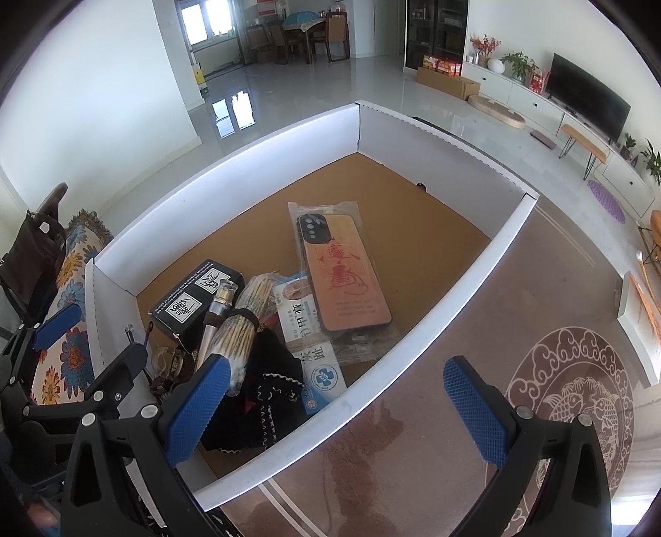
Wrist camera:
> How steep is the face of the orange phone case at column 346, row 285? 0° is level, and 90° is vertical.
14°
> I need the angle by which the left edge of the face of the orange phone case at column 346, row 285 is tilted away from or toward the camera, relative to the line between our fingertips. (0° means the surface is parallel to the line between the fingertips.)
7° toward
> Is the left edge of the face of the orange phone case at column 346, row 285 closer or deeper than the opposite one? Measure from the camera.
closer
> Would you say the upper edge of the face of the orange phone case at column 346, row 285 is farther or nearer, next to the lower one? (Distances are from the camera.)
farther
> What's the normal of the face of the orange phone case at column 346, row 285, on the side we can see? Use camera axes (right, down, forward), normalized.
x=0.12, y=-0.59, z=-0.80
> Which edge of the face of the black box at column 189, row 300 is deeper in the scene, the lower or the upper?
upper
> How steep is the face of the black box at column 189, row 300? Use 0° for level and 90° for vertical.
19°
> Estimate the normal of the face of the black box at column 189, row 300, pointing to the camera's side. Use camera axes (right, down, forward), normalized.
x=0.09, y=-0.76, z=-0.65
